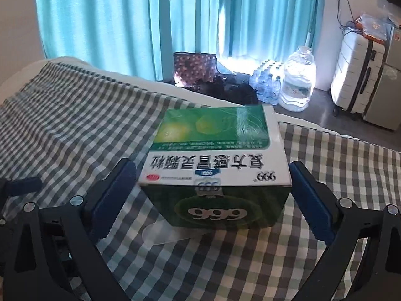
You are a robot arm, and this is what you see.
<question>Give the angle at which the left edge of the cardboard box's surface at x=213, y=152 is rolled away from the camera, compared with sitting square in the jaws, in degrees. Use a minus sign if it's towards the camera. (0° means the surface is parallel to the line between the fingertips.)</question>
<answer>4</answer>
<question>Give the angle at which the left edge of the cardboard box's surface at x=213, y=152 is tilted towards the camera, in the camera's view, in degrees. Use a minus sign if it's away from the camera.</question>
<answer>-5</answer>
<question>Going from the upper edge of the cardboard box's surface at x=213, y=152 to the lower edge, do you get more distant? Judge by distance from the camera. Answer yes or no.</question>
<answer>No</answer>
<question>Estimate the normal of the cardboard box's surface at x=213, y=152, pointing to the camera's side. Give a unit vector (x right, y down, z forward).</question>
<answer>[-0.11, -0.65, -0.75]</answer>
